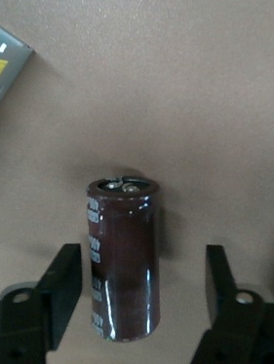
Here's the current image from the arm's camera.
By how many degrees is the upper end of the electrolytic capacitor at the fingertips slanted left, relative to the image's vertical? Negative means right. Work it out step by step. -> Ends: upper column 123, row 176; lower column 123, row 342
Result: 0
